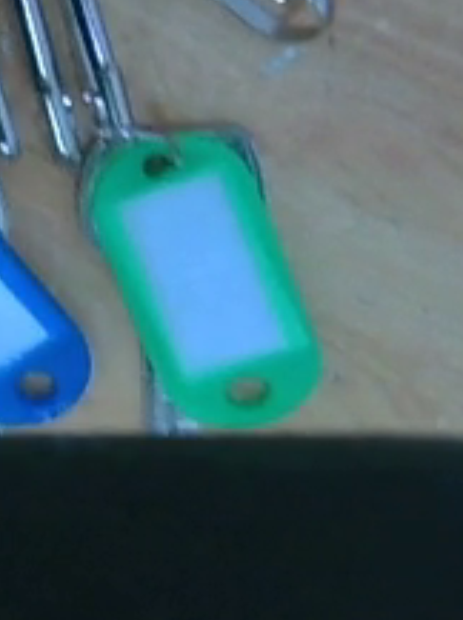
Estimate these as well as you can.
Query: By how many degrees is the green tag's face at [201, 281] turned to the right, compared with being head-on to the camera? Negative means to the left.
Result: 10
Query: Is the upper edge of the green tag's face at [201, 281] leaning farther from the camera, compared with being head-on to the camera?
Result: No.
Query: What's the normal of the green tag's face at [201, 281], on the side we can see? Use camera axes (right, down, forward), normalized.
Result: x=0.17, y=0.50, z=-0.85
